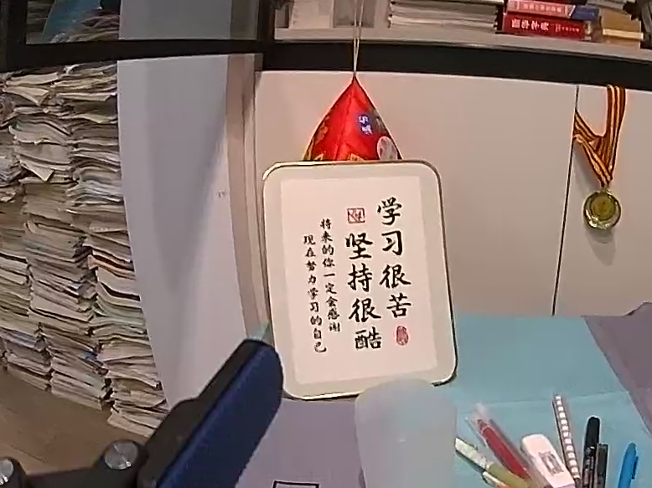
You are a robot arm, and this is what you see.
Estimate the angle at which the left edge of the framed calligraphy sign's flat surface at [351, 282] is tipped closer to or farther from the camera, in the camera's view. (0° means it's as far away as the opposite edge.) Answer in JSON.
{"direction": "closer", "degrees": 6}

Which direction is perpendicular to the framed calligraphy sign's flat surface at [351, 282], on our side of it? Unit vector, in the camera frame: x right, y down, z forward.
[0.06, -0.08, -1.00]

